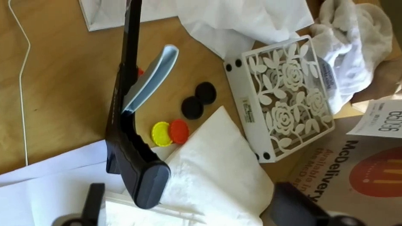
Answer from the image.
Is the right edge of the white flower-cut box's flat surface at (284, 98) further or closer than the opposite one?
Further.
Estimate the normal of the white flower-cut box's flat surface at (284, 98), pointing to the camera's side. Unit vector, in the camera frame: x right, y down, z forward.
(0.63, -0.17, -0.76)
